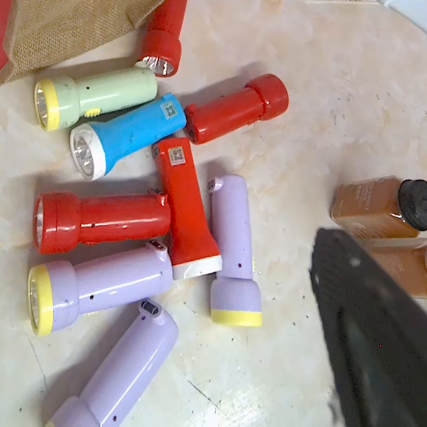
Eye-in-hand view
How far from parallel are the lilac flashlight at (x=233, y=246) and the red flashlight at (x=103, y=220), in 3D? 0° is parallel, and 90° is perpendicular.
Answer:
81°
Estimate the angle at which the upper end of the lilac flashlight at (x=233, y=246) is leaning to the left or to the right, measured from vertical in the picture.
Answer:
4° left
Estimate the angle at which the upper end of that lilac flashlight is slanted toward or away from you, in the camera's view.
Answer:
7° away
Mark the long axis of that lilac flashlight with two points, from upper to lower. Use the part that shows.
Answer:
(x=228, y=175) and (x=239, y=326)
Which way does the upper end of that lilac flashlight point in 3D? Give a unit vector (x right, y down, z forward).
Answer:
x=-0.03, y=-0.98, z=0.18
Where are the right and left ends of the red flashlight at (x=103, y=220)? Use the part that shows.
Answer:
(x=170, y=215) and (x=33, y=225)
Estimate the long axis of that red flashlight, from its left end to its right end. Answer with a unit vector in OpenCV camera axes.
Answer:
x=0.81, y=-0.08, z=0.58
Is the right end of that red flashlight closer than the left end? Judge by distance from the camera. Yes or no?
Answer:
No
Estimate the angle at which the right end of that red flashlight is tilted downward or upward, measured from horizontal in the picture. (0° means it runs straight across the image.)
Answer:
4° up
